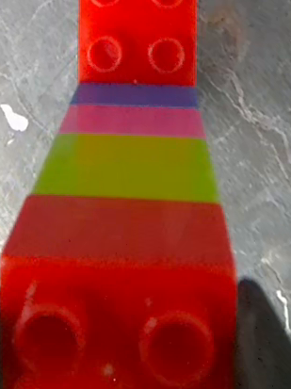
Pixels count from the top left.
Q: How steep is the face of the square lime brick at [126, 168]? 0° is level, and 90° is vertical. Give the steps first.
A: Normal (right, down, forward): x=0.03, y=-0.92, z=-0.39
Up: x=-0.02, y=0.39, z=-0.92
Result: 90 degrees
